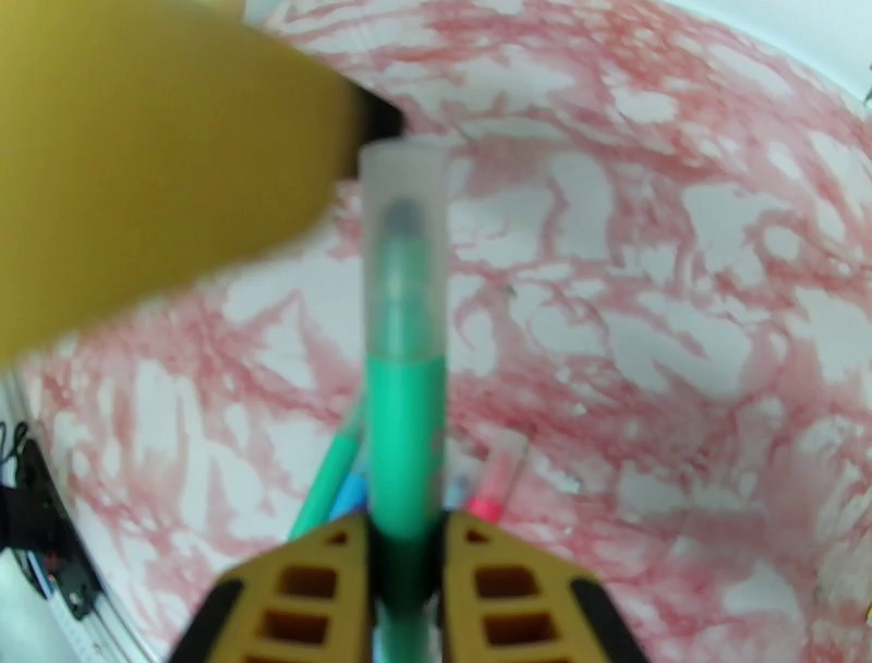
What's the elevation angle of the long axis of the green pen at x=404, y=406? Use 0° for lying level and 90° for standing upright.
25 degrees
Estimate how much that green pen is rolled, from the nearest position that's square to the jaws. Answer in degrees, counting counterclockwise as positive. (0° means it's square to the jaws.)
-1
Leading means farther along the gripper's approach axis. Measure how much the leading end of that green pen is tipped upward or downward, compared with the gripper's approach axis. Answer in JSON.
{"direction": "up", "degrees": 66}
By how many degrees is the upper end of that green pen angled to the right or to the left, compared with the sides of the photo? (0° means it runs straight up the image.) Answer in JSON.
{"direction": "none", "degrees": 0}
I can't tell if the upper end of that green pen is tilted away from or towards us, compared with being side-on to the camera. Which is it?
towards
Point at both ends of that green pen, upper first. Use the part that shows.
x=405, y=140 and x=404, y=662
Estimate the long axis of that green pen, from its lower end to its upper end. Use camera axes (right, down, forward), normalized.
[0.01, -0.99, -0.10]
